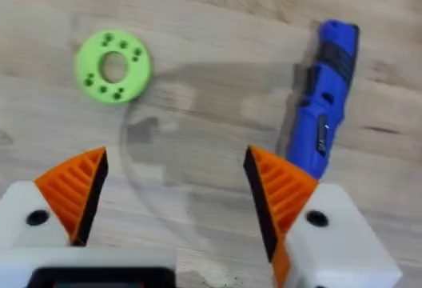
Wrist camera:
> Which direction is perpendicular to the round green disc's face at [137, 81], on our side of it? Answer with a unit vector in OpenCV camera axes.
(0.13, 0.17, -0.98)
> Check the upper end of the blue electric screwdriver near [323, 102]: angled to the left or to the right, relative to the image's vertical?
Right.
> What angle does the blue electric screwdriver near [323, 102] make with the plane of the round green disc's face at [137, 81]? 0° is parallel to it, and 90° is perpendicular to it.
3 degrees.
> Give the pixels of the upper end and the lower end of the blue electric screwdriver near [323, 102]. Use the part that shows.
[347, 21] and [301, 174]
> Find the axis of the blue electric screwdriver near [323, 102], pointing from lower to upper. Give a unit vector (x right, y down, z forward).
(0.26, -0.96, -0.07)
